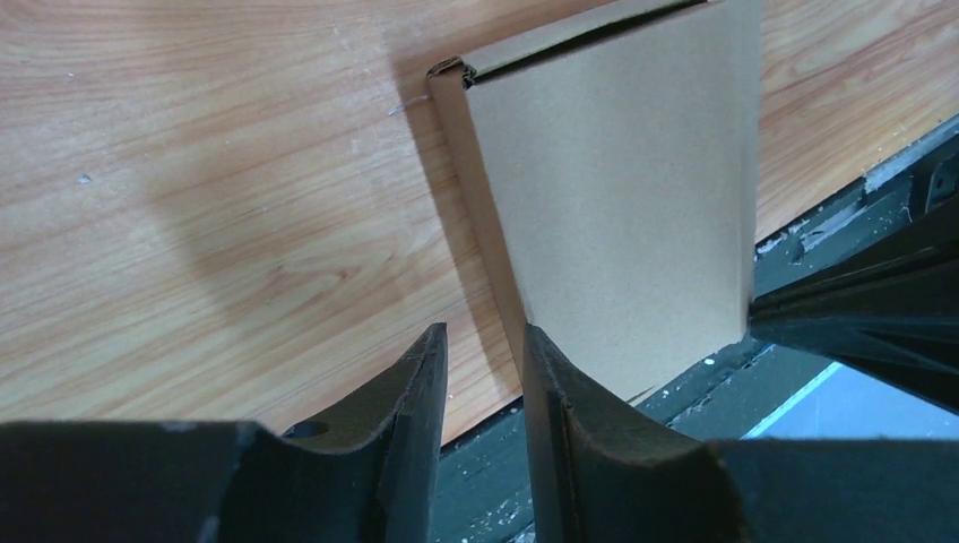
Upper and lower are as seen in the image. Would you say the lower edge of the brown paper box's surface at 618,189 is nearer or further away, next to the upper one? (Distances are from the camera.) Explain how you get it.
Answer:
Normal (right, down, forward): x=0.33, y=0.39, z=-0.86
Result: further away
